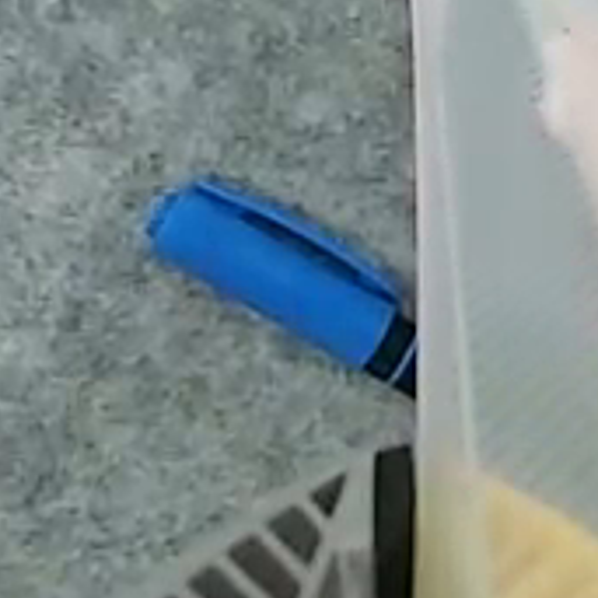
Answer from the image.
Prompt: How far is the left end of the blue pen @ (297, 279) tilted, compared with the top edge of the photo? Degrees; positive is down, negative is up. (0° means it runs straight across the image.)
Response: -31

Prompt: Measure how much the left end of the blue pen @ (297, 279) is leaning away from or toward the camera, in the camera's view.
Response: 10° toward

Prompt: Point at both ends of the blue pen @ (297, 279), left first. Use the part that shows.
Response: (158, 196) and (433, 361)

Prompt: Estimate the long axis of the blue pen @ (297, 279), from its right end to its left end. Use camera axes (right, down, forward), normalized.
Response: [-0.84, -0.51, -0.18]

